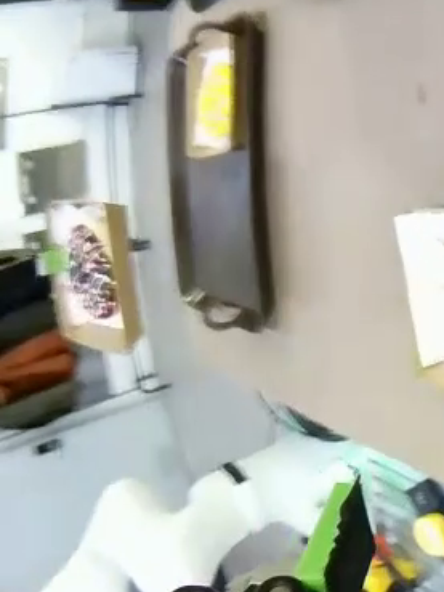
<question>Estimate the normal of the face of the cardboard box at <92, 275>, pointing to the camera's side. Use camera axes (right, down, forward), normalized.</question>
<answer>[-0.71, 0.21, -0.67]</answer>
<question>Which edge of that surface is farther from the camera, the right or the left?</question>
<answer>the left edge</answer>
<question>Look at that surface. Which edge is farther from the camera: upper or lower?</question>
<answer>the lower edge</answer>
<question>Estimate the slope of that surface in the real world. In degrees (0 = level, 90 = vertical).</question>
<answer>19 degrees</answer>
